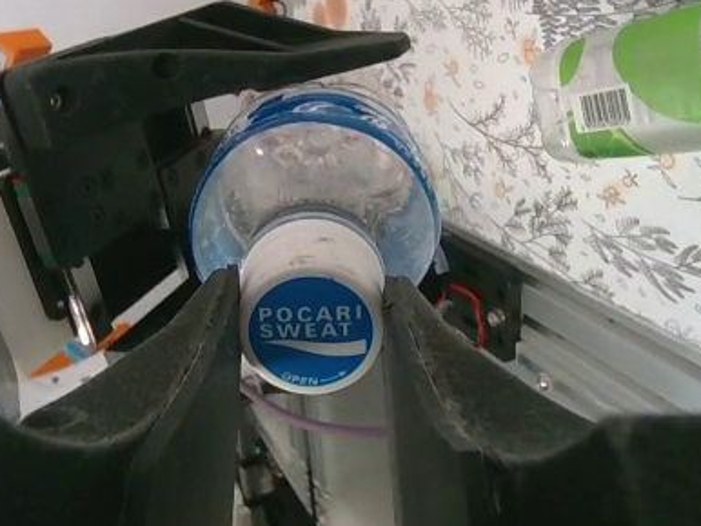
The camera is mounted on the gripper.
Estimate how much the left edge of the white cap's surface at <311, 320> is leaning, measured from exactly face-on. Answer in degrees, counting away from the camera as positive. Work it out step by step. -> Normal (right, down, forward): x=0.05, y=0.34, z=-0.94
Result: 0
